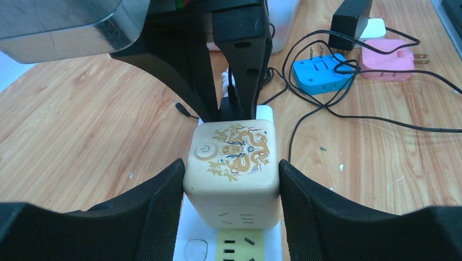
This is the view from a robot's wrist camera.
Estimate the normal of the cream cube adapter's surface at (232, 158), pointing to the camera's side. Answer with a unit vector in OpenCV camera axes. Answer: [-0.19, -0.63, -0.75]
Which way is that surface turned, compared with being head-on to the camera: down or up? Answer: Up
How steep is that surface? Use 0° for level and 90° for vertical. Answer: 1°
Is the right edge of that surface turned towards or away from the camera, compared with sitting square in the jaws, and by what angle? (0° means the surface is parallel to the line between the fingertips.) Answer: 11° towards
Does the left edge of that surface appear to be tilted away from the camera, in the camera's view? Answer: Yes
